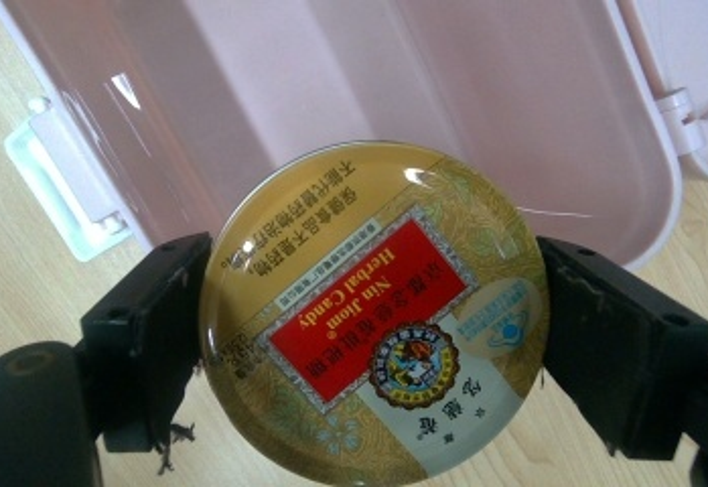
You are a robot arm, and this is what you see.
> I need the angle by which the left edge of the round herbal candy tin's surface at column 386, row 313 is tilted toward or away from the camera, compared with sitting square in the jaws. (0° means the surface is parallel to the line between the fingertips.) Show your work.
Normal (right, down, forward): (0.10, 0.09, -0.99)
Line between the fingertips: (1.00, 0.01, 0.08)
Result: 2° toward the camera.
